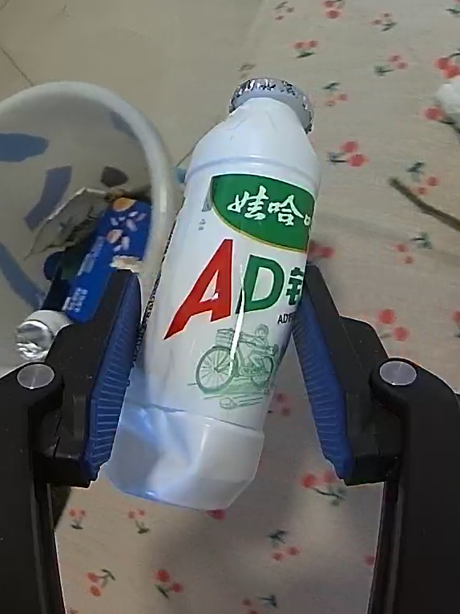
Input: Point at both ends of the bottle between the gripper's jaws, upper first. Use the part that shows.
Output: <275, 79> and <170, 505>
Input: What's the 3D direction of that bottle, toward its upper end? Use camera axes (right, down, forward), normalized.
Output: x=0.23, y=-0.96, z=0.15
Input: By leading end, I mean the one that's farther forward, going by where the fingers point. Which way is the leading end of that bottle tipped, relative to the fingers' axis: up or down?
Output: Up.
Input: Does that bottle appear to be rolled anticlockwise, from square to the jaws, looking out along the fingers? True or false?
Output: False.
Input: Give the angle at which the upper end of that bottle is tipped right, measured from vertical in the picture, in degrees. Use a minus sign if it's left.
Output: 14
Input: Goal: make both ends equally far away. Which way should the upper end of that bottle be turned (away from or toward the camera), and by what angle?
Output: Turn it 12° toward the camera.
